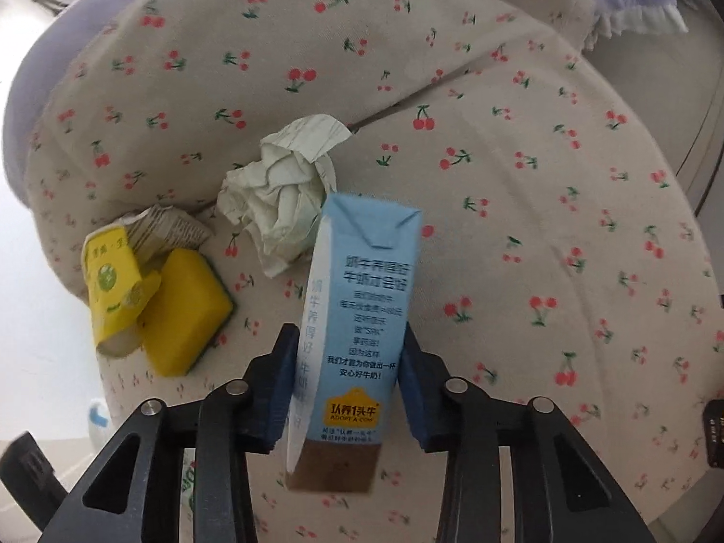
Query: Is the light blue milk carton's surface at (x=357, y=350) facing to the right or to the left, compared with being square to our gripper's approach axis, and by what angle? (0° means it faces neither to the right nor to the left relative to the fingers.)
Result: 5° to the right
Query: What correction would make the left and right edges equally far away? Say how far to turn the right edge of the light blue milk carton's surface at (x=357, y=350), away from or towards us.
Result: turn it 7° towards us
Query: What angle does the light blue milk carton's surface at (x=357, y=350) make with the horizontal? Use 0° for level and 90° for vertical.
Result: 27°
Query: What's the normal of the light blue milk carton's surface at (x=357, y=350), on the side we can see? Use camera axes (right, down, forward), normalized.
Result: x=0.14, y=-0.06, z=-0.99
